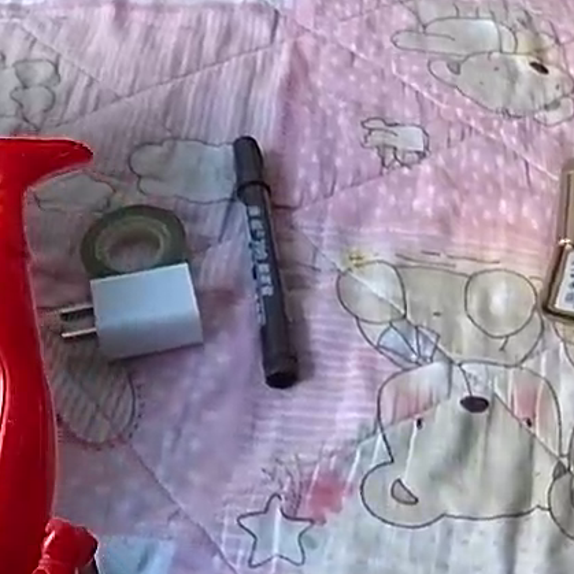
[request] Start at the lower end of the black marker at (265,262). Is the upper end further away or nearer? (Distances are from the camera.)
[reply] Further away
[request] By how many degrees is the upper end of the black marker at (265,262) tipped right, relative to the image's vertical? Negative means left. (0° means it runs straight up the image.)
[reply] -9
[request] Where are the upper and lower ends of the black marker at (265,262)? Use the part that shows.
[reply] (242,136) and (283,388)
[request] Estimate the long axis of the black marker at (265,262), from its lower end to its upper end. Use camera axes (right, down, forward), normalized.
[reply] [-0.13, -0.79, 0.60]
